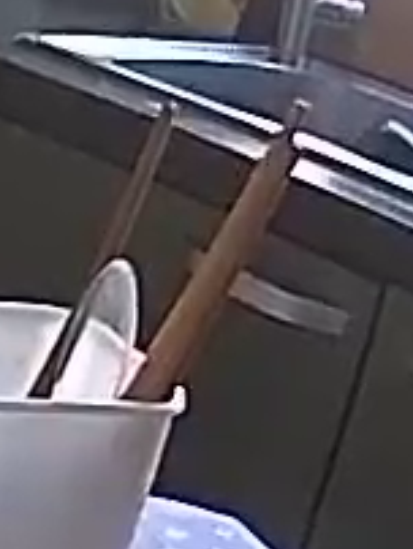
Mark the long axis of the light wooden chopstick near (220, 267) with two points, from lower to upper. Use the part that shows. (139, 406) and (297, 126)
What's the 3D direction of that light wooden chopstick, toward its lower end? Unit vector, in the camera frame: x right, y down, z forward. [-0.51, 0.85, -0.13]
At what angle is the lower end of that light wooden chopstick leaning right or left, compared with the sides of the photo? 29 degrees left.
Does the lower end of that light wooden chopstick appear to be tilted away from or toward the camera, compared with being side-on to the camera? Toward the camera.
